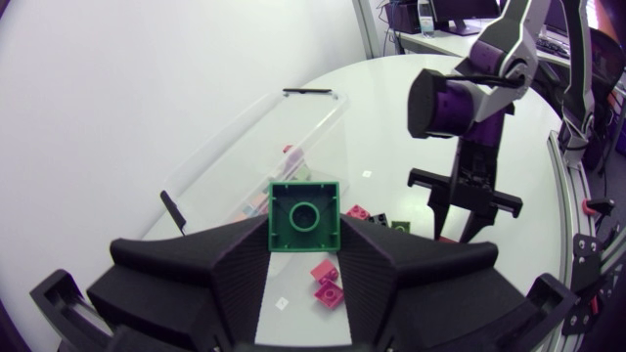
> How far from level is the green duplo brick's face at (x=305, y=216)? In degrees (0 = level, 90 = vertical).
43 degrees
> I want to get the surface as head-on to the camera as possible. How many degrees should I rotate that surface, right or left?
Turn it left by 2 degrees
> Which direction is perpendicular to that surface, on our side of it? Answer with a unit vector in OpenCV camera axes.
[0.06, -0.12, -0.99]
